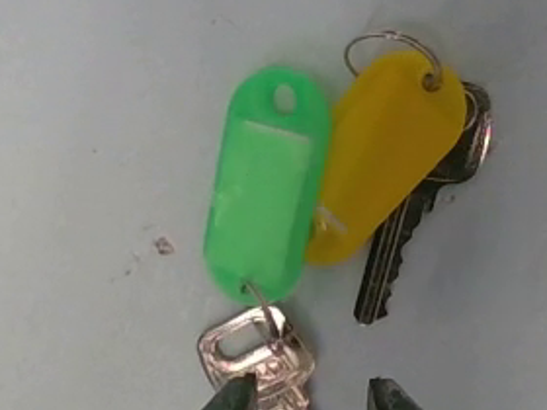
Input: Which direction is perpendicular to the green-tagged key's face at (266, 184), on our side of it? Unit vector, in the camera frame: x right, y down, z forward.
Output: x=-0.36, y=0.12, z=-0.93
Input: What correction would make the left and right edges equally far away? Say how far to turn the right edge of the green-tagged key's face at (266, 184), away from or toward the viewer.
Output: Turn it away from the viewer by 22 deg
